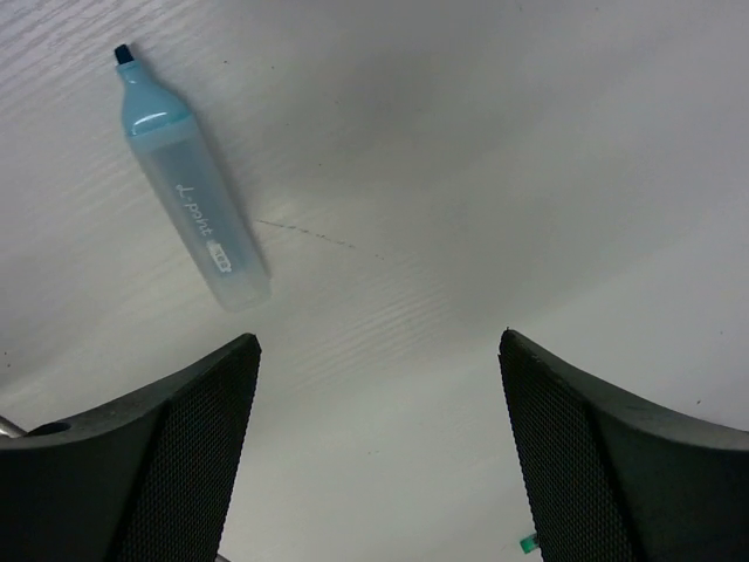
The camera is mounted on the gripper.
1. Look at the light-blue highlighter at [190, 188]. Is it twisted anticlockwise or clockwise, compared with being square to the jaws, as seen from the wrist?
anticlockwise
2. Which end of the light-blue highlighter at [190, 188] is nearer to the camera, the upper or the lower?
the upper end
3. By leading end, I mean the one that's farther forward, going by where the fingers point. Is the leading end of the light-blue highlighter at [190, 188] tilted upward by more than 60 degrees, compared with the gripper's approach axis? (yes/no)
yes
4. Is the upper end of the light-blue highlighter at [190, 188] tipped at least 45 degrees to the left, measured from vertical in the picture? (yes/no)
no
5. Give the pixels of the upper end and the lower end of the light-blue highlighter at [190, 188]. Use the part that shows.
[122, 45] and [247, 307]
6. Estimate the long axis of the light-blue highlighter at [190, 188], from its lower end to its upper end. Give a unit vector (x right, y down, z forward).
x=-0.22, y=-0.80, z=-0.55
